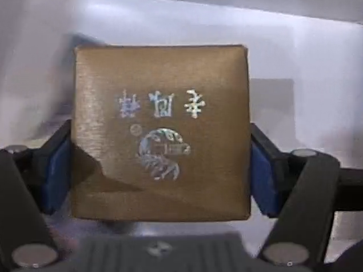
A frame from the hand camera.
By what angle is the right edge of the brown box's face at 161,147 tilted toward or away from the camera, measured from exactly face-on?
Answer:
6° toward the camera
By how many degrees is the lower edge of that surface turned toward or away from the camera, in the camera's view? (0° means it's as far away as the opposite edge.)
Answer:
7° away from the camera
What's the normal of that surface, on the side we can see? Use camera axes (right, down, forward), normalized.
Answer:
(-0.05, 0.09, -0.99)
